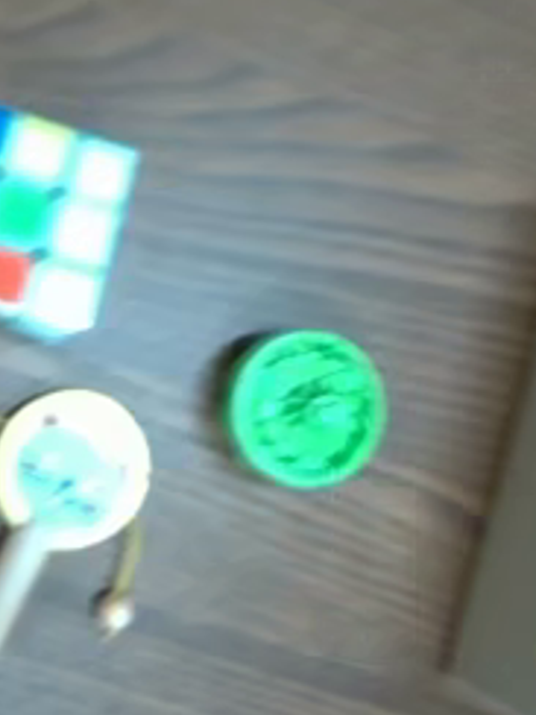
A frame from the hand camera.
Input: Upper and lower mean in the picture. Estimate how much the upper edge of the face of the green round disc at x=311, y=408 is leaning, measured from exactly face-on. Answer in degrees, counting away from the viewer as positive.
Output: -4
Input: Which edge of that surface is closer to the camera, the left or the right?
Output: The left edge.
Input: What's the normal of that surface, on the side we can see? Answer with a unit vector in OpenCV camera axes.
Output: [0.34, 0.02, -0.94]
